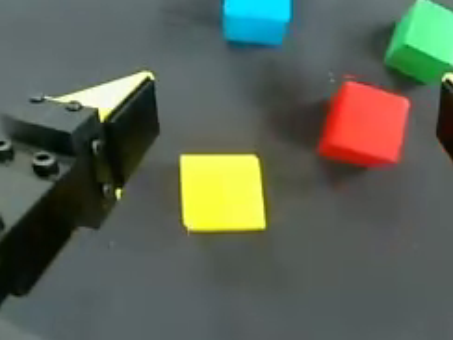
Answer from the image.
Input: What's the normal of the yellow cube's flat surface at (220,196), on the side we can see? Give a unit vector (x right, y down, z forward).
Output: x=0.02, y=-0.11, z=-0.99
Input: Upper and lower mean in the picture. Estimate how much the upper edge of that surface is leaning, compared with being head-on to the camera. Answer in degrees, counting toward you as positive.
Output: -3
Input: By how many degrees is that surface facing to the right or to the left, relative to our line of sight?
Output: 0 degrees
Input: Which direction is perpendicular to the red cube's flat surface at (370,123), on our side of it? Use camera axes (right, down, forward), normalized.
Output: x=0.00, y=-0.05, z=-1.00
